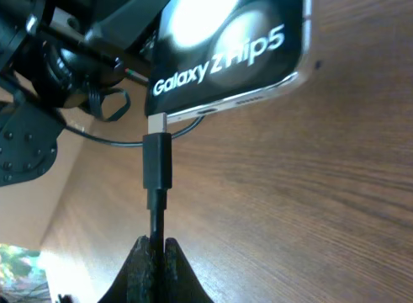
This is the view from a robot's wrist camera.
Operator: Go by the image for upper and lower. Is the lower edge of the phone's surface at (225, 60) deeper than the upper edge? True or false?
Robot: false
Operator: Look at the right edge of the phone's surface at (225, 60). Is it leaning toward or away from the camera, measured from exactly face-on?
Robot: toward
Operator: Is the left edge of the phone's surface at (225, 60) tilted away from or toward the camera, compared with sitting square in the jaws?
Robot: away
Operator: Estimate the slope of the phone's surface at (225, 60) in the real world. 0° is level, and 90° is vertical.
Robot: 10°
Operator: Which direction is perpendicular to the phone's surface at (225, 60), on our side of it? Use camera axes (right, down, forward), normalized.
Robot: x=-0.65, y=-0.22, z=-0.72
